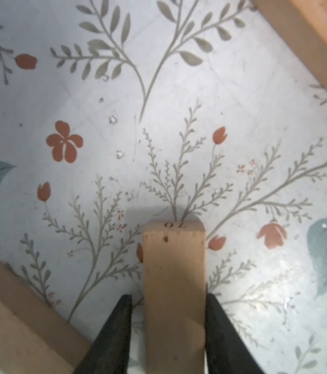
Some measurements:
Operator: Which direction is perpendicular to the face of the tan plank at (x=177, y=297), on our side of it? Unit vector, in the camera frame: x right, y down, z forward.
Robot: [-0.05, 0.11, -0.99]
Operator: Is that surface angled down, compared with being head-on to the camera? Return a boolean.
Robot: True
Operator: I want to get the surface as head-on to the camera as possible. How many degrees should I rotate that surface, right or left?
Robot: 0°
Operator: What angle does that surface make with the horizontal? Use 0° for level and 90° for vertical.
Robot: 1°
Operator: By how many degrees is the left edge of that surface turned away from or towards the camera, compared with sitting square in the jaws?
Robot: Away by 2°
